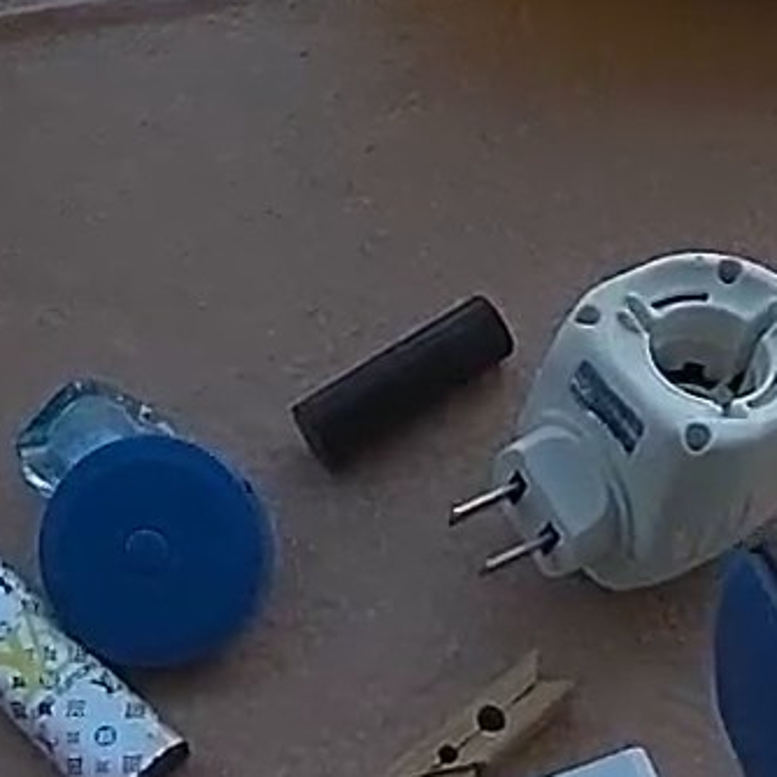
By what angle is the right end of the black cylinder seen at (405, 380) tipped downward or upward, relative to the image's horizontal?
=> Up by 32 degrees
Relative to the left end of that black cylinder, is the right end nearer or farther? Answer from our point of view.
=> Farther
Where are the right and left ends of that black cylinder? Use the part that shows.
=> (503, 318) and (307, 441)
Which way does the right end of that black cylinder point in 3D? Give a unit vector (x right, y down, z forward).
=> (0.82, -0.52, 0.23)
